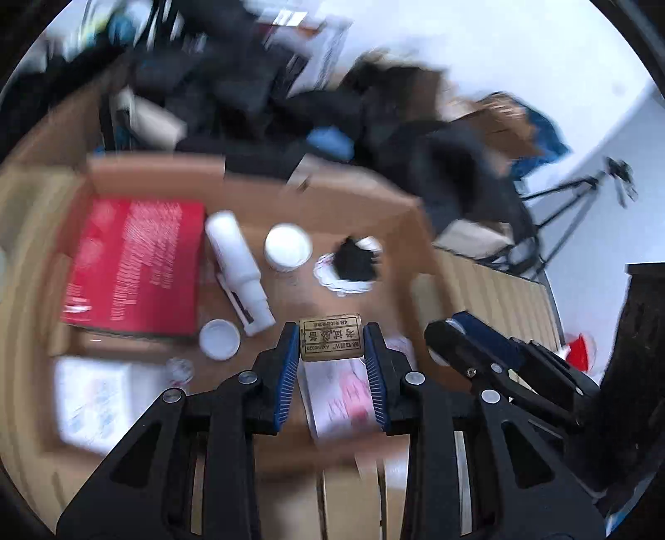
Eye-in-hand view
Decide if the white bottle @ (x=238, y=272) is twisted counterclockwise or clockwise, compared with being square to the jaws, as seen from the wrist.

counterclockwise

